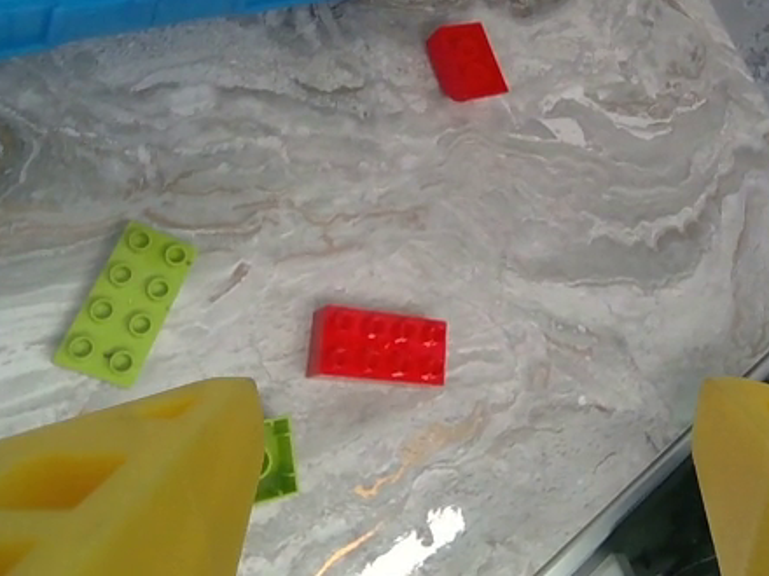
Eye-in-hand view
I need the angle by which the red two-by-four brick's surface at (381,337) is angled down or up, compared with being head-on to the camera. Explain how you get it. Normal (right, down, forward): (0.36, -0.15, -0.92)
Result: 5 degrees up
